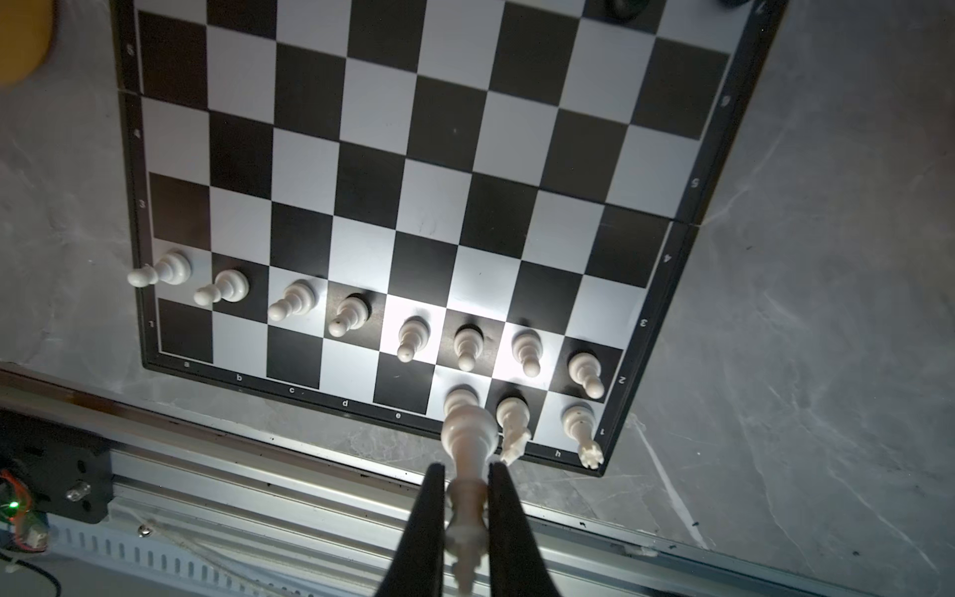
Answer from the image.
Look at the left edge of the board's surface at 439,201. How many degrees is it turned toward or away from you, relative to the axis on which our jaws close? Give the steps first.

Normal (right, down, forward): [-0.04, 0.31, -0.95]
Line between the fingertips: [1.00, 0.00, 0.04]
Result: away by 4°

